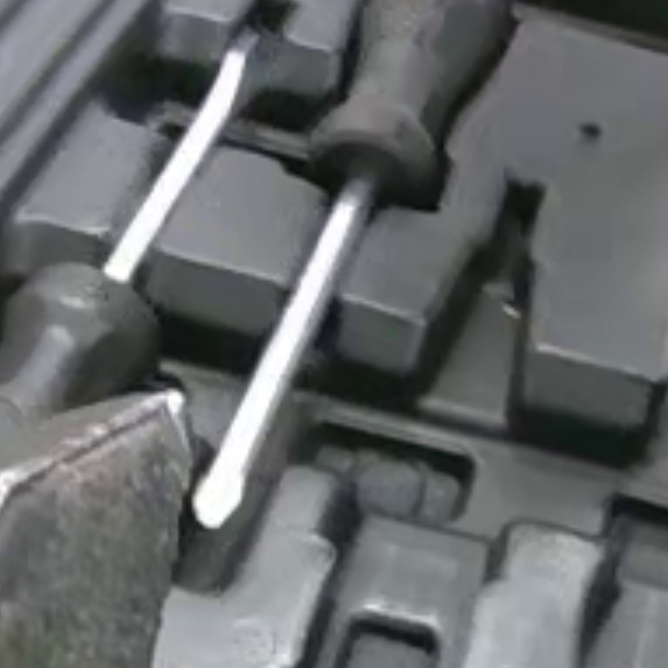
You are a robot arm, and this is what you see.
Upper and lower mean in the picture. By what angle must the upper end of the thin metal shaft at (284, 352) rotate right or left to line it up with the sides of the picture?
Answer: Turn it 25 degrees left.
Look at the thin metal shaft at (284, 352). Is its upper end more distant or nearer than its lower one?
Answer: More distant.
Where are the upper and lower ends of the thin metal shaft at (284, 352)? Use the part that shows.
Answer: (366, 176) and (204, 526)
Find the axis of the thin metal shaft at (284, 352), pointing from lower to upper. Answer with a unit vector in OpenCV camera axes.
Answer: x=0.31, y=-0.70, z=0.64
